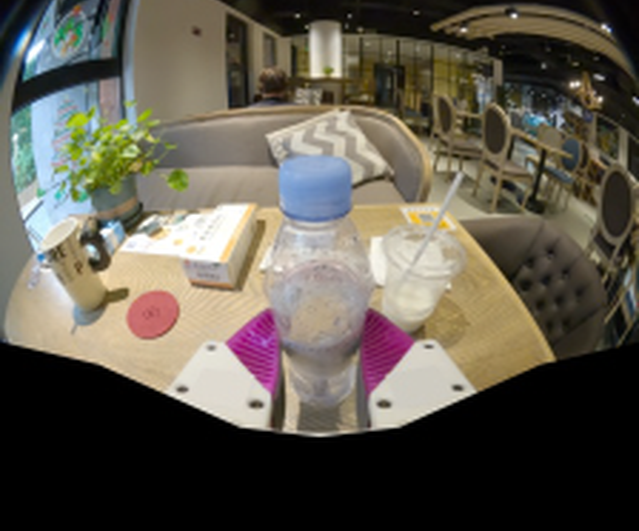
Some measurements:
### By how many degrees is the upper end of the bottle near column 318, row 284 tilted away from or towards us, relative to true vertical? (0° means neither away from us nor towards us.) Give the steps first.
Ends: upper column 312, row 157; lower column 324, row 407
Axis, lower to upper (right, down, forward): [-0.04, -0.85, -0.53]
Up: [0.00, -0.76, -0.65]
Result: 9° away

